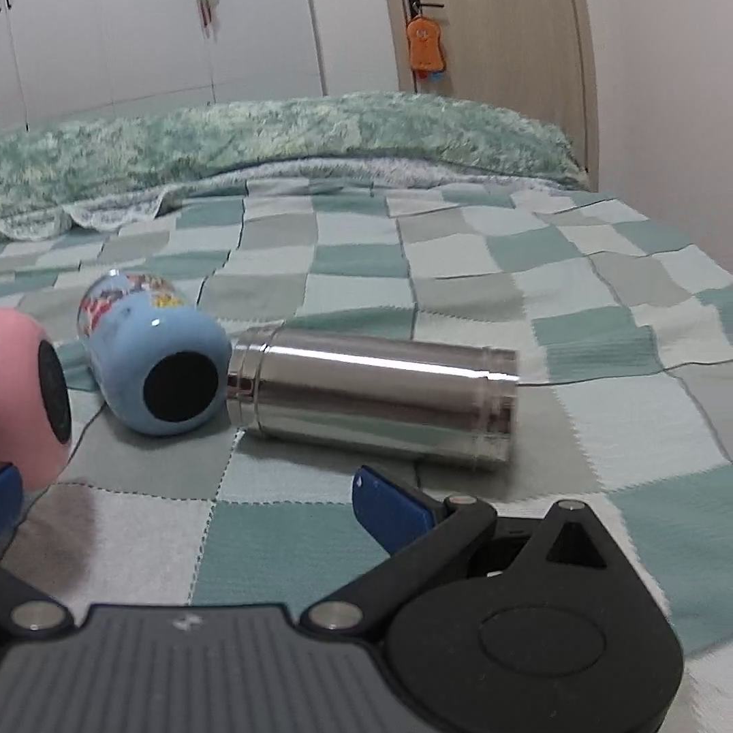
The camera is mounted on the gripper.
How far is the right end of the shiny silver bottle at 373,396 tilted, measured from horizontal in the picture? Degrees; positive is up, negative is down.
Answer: -11
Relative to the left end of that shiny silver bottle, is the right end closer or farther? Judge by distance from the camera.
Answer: closer
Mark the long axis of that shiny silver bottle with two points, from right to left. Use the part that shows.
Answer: 515,422 and 228,368
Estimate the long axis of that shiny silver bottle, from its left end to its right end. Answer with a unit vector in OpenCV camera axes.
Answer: x=0.97, y=0.16, z=-0.20
